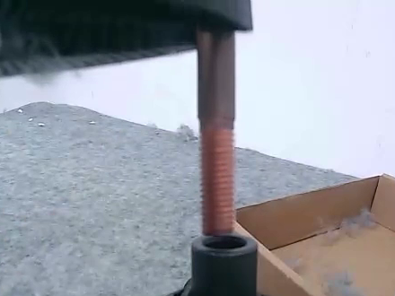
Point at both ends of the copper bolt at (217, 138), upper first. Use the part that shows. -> (216, 30) and (217, 235)
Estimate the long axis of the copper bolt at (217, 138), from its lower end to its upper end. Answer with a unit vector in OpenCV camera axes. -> (-0.01, -0.99, -0.12)
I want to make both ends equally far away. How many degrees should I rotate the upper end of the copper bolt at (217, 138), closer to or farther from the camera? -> Turn it farther from the camera by 6 degrees.
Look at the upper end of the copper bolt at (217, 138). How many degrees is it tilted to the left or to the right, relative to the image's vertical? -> 0 degrees.
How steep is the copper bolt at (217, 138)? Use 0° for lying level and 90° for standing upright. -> 79 degrees.
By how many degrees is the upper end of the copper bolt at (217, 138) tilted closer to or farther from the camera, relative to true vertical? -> Farther by 11 degrees.
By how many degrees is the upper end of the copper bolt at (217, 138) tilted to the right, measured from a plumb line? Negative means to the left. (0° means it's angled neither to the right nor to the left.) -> -2
